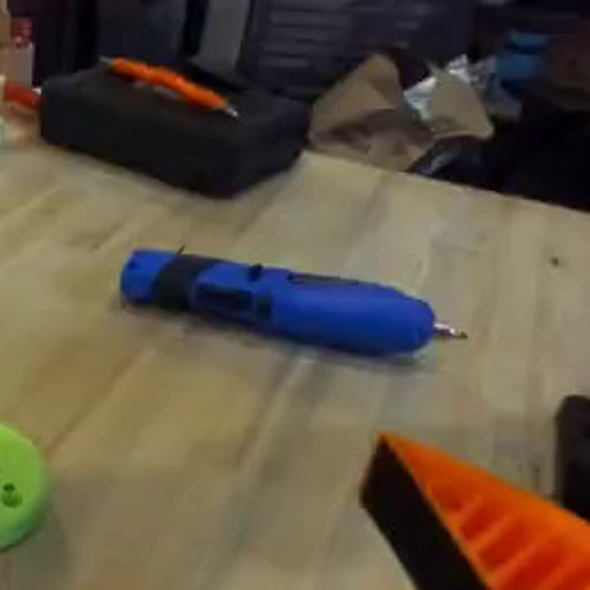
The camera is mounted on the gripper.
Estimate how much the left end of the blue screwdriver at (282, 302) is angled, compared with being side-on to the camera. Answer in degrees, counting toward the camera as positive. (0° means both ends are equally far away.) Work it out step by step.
Ends: left (122, 270); right (463, 339)
Axis, right to left (right, down, forward): (-0.97, -0.23, -0.05)
Result: 2
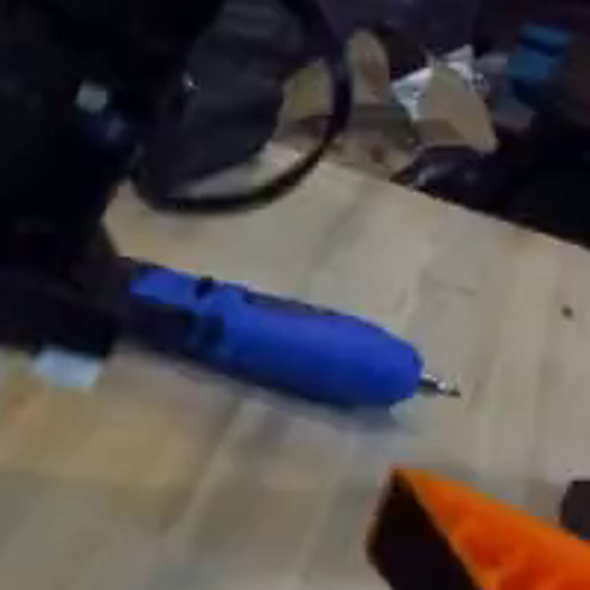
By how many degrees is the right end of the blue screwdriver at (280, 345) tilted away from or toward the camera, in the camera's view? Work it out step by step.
Ends: right (457, 397); left (119, 297)
Axis, left to right (right, down, forward): (0.94, 0.31, 0.15)
Result: away from the camera by 9 deg
